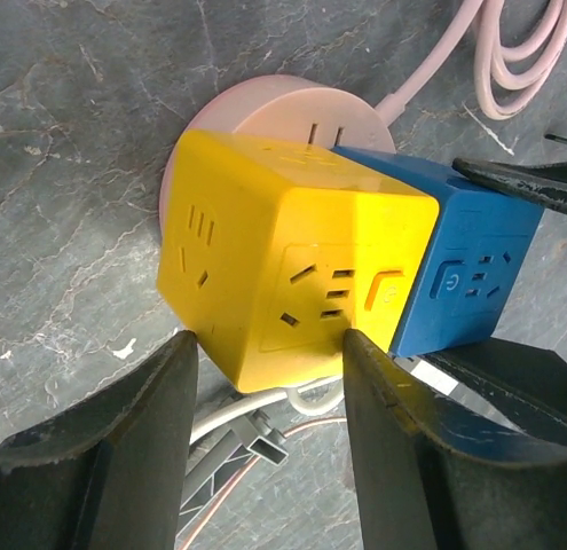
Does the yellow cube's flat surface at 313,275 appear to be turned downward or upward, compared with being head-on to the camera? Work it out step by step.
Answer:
Normal (right, down, forward): x=0.55, y=0.41, z=-0.73
Result: Down
